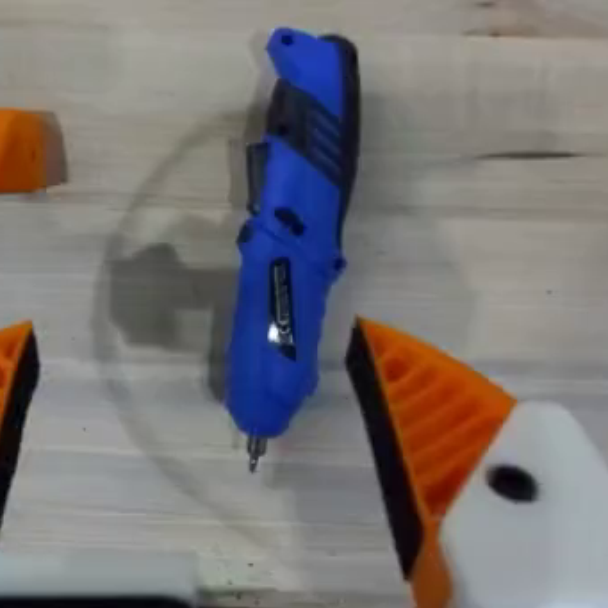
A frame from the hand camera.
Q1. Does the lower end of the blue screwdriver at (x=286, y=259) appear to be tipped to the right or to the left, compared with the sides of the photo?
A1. left

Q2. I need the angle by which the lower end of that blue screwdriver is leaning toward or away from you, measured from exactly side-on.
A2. 4 deg away

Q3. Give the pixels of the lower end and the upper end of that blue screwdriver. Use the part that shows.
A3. (x=250, y=471) and (x=324, y=32)

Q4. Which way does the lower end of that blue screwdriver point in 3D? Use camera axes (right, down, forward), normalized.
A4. (-0.17, 0.98, 0.12)

